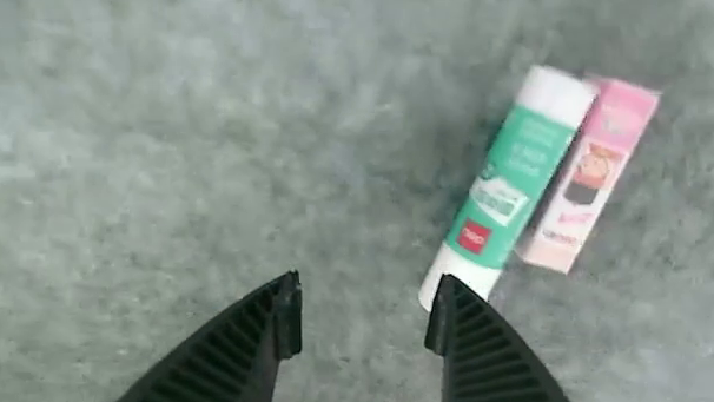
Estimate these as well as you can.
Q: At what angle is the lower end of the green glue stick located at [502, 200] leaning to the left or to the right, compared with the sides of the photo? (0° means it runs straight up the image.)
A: 28 degrees left
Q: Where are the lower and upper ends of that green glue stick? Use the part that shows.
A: [441, 317] and [568, 74]
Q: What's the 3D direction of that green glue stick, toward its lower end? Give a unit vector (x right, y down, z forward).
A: [-0.39, 0.89, 0.24]
